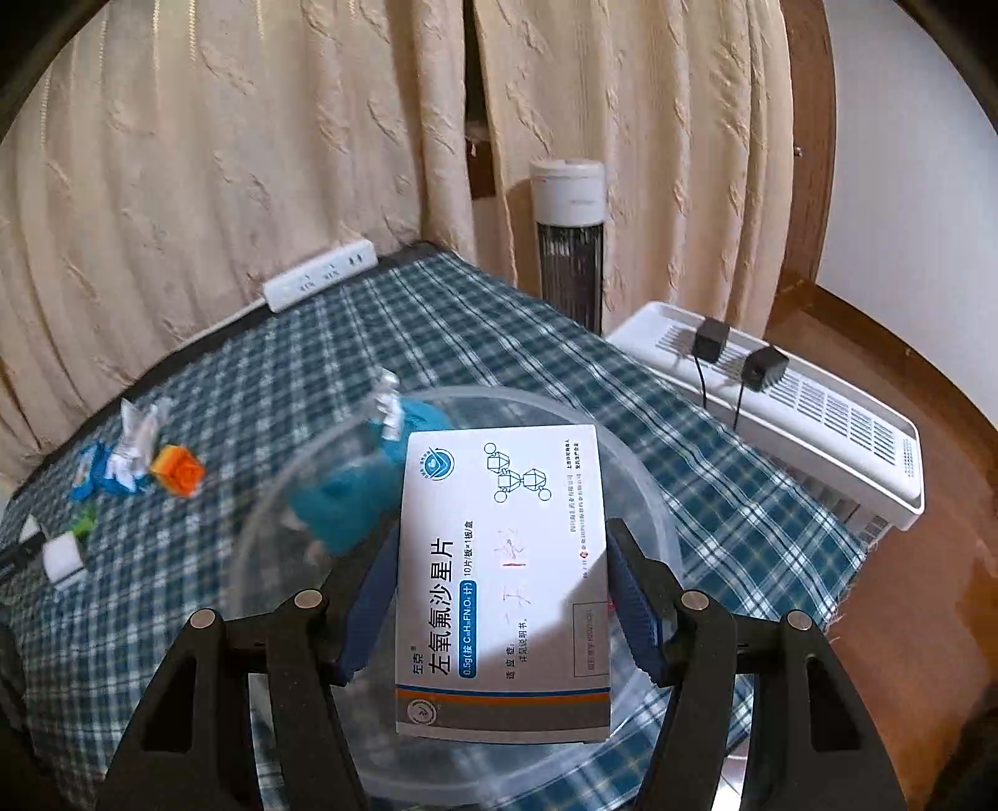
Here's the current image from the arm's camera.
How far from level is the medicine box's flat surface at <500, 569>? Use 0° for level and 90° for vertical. 12 degrees.
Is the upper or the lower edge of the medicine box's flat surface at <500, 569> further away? Upper.
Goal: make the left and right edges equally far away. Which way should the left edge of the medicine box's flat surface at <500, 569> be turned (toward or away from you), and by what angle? Turn it toward me by 6 degrees.
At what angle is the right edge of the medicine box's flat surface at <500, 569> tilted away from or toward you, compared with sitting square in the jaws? Toward by 6 degrees.
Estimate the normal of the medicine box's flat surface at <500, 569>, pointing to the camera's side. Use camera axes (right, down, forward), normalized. x=-0.10, y=-0.59, z=-0.80
